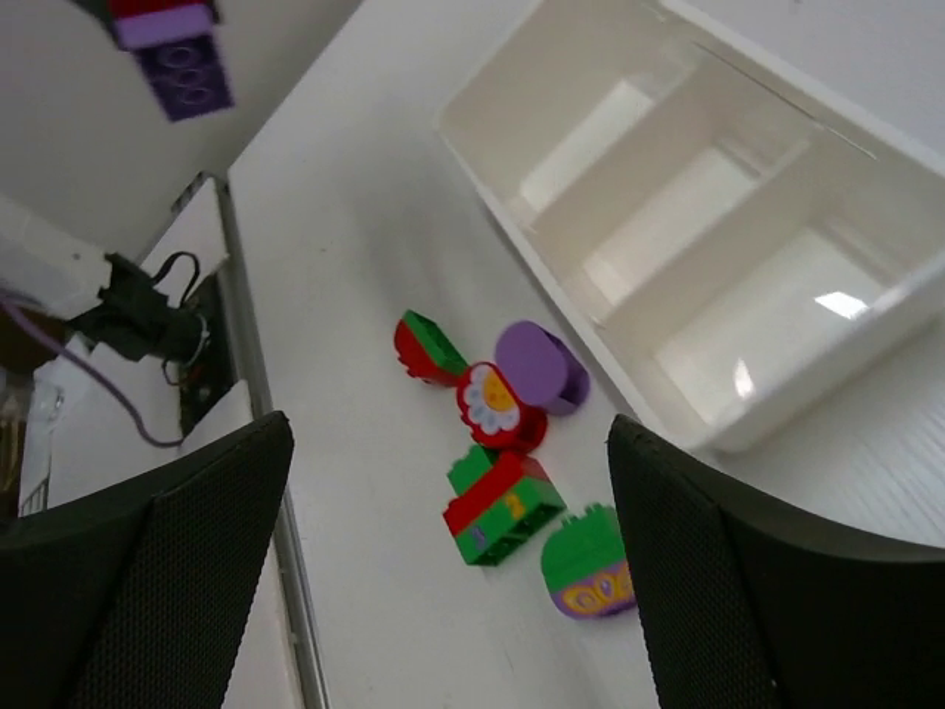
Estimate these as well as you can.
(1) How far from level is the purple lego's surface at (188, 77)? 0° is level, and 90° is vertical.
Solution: 72 deg
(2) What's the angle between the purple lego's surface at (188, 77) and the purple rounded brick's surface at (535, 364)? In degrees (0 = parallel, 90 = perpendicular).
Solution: 71 deg
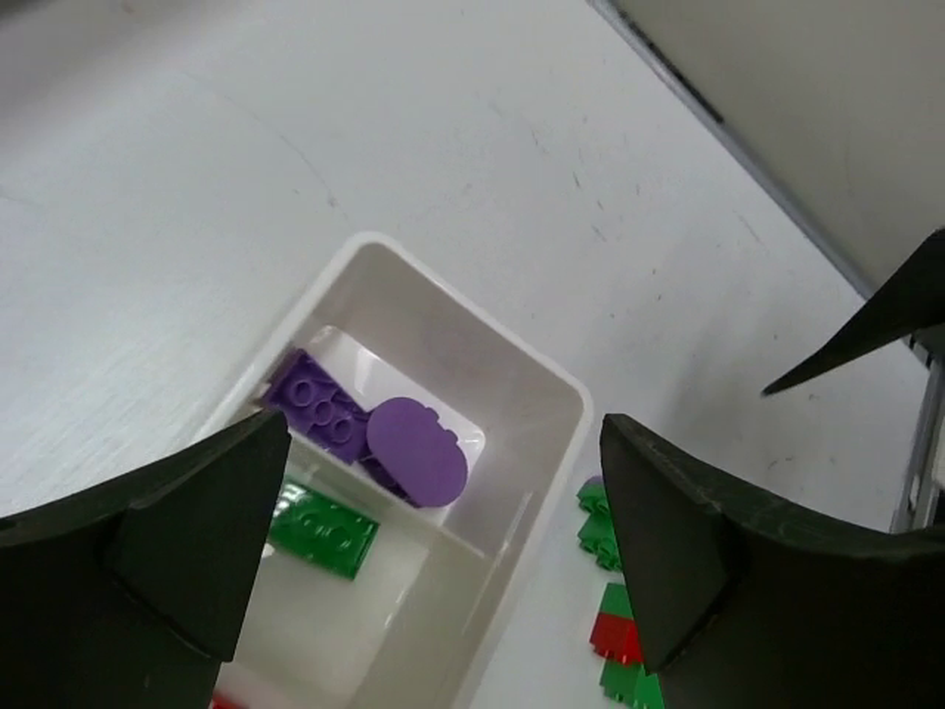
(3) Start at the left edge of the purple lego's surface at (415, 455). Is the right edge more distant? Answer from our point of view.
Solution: yep
